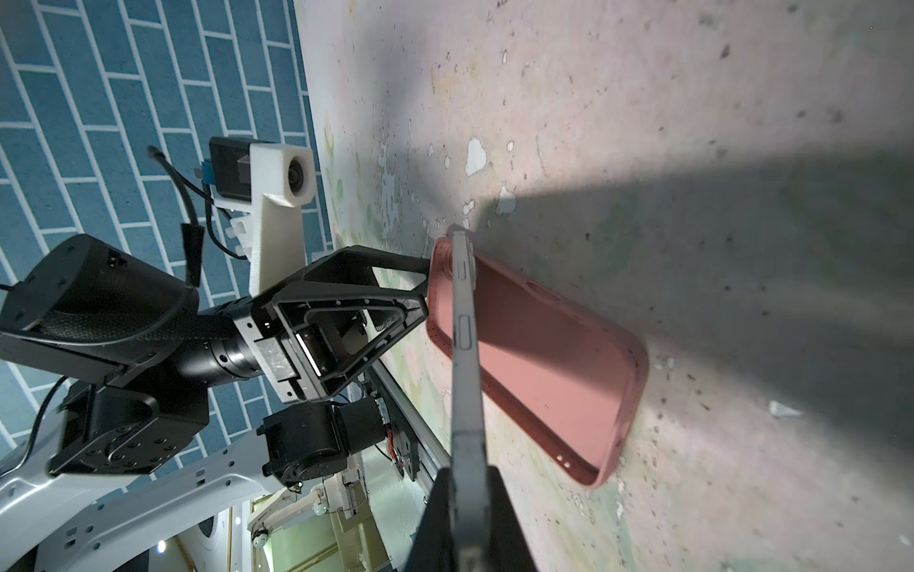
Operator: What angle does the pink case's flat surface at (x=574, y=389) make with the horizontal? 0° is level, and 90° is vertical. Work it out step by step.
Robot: Normal (right, down, forward): [-0.82, 0.22, -0.53]
Up: [-0.85, 0.19, -0.49]
Result: 3°
